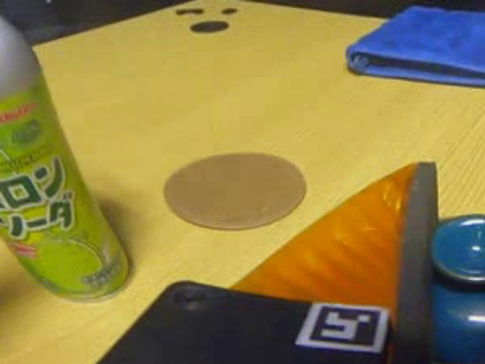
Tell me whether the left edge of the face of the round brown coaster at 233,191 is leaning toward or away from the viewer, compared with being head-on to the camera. away
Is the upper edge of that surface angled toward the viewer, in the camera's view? no
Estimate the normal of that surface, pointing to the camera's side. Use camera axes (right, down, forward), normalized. [-0.16, -0.81, -0.56]
